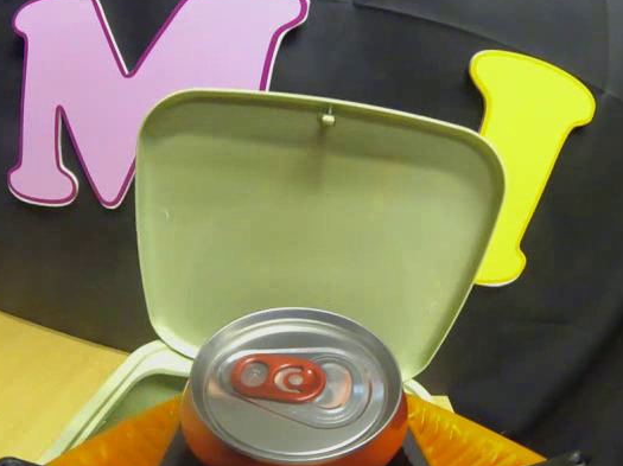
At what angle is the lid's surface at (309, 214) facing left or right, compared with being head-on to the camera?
Left by 5 degrees.

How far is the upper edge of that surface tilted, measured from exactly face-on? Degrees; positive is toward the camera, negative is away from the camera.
21

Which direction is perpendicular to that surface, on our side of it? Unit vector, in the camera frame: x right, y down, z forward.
x=-0.07, y=0.41, z=-0.91

